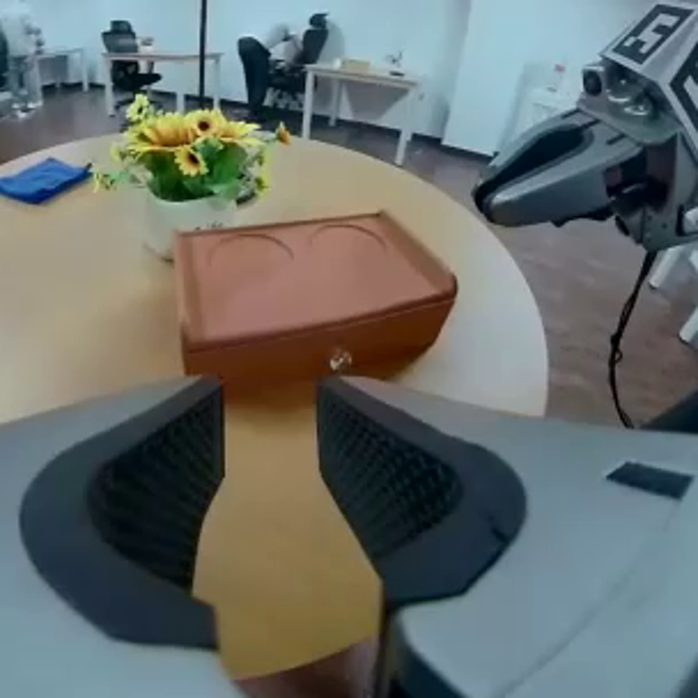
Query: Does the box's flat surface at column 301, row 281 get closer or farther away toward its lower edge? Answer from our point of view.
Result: Closer
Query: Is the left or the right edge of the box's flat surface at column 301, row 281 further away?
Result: Right
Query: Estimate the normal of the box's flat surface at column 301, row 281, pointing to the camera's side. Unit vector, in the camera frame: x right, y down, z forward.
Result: (0.18, -0.60, -0.78)
